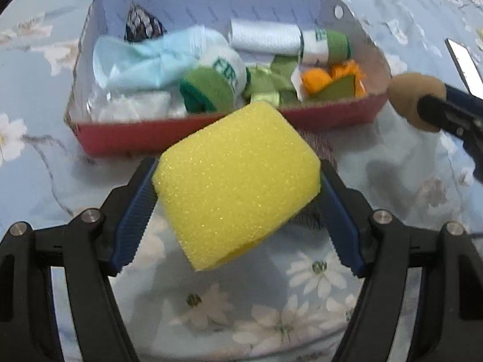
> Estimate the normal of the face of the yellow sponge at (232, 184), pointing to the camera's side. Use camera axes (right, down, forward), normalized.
(0.02, -0.32, -0.95)
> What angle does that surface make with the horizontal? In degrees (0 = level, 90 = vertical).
10°
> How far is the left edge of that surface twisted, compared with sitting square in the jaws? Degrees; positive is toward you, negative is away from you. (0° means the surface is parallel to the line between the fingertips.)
-1
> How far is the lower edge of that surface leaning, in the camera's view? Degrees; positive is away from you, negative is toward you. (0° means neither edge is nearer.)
-18
